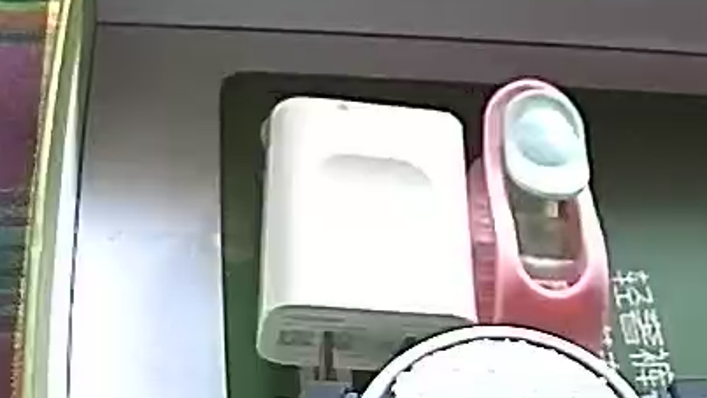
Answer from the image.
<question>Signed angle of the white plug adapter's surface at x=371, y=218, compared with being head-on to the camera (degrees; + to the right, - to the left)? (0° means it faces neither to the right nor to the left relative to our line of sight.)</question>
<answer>11</answer>
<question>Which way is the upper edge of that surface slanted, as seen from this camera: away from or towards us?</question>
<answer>away from us</answer>
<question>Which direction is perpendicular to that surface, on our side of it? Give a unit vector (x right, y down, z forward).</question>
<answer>(0.15, -0.56, -0.82)</answer>
